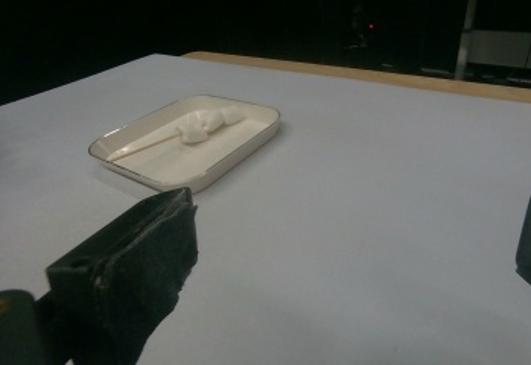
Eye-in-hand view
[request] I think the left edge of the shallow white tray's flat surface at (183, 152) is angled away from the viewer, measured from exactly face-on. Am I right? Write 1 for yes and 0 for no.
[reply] 1
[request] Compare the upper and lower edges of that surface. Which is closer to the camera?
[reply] The lower edge
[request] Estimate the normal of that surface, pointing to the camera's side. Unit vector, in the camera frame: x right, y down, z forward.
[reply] x=-0.17, y=-0.79, z=-0.59
